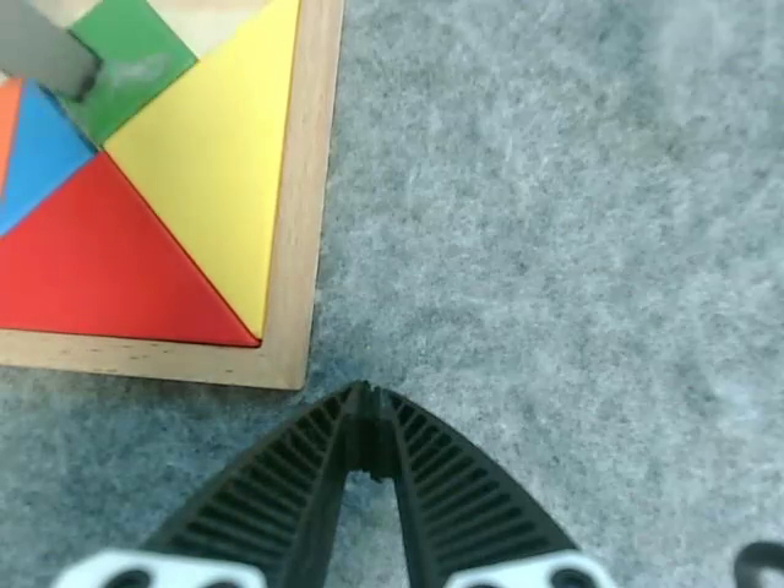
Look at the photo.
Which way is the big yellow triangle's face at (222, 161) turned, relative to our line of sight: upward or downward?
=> Upward.
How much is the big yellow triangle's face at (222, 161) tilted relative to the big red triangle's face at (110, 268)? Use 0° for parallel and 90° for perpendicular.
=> 2 deg.
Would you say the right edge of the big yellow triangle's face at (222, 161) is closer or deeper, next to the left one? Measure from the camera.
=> Closer.
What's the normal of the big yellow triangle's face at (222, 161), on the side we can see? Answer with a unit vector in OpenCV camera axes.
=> x=-0.10, y=-0.15, z=-0.98
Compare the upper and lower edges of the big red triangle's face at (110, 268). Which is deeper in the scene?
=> The upper edge.
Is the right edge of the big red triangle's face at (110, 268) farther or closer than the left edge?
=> Closer.
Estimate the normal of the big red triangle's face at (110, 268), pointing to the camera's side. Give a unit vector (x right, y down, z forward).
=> x=-0.13, y=-0.14, z=-0.98
